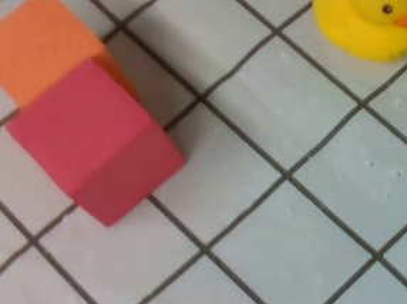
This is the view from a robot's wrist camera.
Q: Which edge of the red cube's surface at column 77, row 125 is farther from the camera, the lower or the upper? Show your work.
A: Normal (right, down, forward): [-0.29, -0.37, -0.88]
Result: upper
